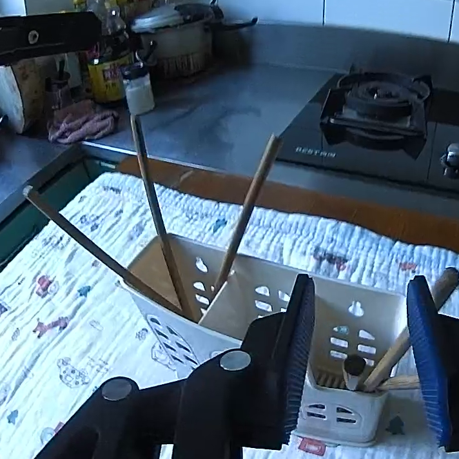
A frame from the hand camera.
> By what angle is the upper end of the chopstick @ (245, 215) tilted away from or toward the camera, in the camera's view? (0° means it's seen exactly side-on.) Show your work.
Ends: upper (277, 135); lower (216, 295)
Axis, lower to upper (right, down, forward): x=0.29, y=-0.78, z=-0.55
Result: 32° toward
